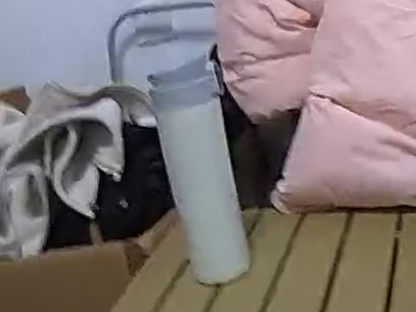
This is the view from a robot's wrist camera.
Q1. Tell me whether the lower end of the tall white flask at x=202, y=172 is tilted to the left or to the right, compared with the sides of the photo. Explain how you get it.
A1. Ends: lower x=225, y=282; upper x=183, y=62
Result: right

